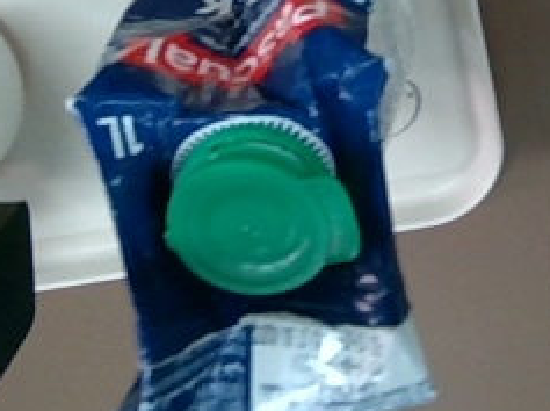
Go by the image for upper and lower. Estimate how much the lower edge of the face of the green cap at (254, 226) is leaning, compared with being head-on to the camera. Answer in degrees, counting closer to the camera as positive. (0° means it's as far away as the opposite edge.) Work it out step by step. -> Normal (right, down, forward): [-0.18, 0.57, -0.80]
Result: -37
